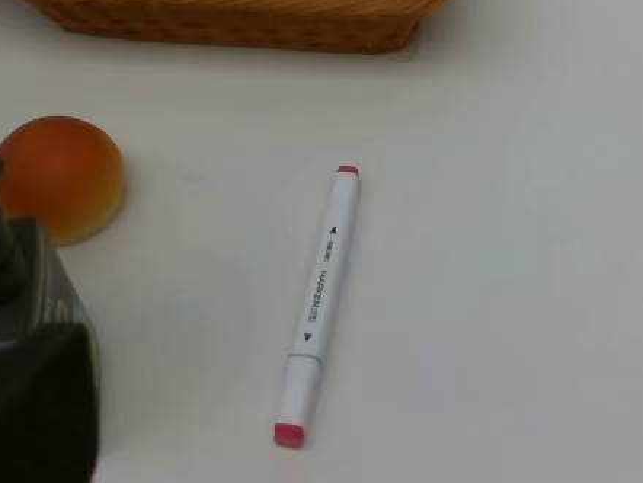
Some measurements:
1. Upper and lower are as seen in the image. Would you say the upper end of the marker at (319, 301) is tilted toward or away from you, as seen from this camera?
Away from me
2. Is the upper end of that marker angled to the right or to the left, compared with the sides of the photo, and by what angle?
To the right by 13°
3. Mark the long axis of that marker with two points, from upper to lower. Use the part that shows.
(350, 166) and (286, 447)
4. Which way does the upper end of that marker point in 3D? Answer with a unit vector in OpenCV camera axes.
[0.19, -0.78, 0.60]
